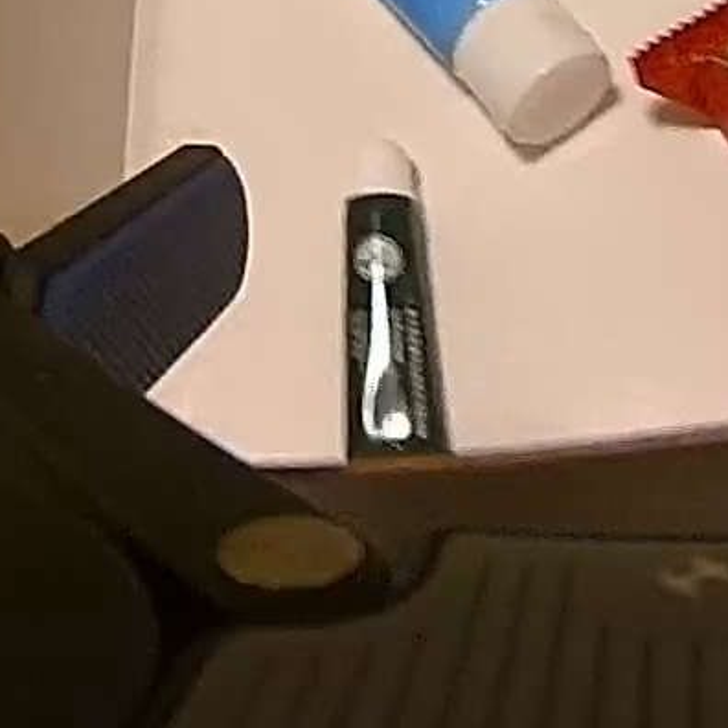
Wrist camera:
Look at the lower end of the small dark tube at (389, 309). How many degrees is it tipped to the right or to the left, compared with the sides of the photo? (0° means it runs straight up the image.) Right by 3°.
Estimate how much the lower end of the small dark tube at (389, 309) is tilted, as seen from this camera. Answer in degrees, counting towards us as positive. 13
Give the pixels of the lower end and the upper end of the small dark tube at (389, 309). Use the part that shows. (398, 459) and (383, 159)
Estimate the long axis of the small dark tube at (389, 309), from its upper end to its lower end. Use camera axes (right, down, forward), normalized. [0.03, 0.98, -0.18]
